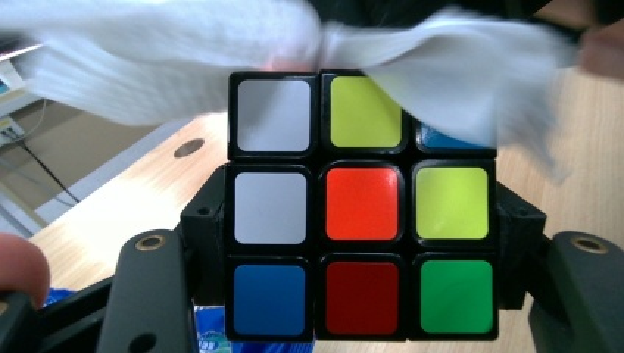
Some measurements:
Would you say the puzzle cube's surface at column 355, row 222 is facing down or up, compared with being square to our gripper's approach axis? Up.
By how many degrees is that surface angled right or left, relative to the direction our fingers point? 3° left.
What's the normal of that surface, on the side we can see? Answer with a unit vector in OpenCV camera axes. x=-0.05, y=-0.05, z=-1.00
